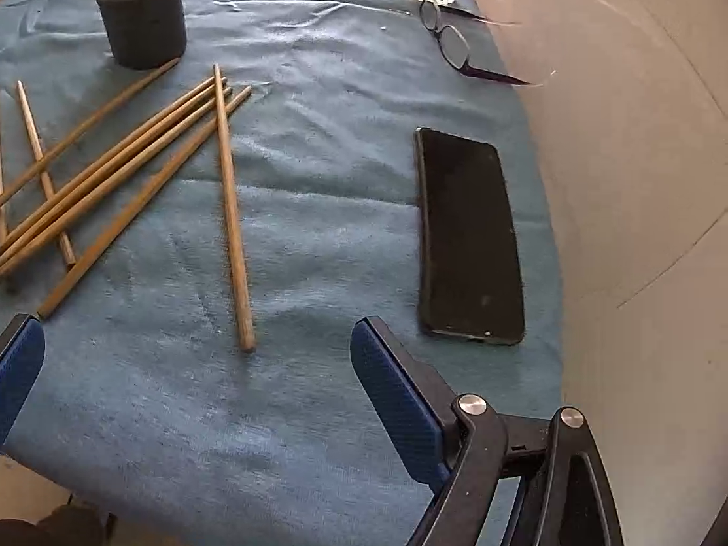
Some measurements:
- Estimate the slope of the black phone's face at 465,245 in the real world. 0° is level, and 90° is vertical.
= 1°
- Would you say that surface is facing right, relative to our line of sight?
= yes
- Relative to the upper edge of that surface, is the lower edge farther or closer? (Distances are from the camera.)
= closer
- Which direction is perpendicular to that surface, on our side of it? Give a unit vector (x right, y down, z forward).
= [0.23, -0.44, -0.87]
